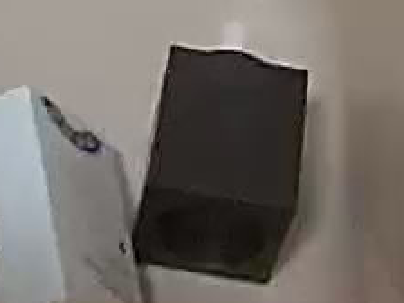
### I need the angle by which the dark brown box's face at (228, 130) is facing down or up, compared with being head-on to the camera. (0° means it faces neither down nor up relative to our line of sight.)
38° up

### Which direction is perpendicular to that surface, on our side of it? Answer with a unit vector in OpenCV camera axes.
x=0.05, y=-0.60, z=-0.80

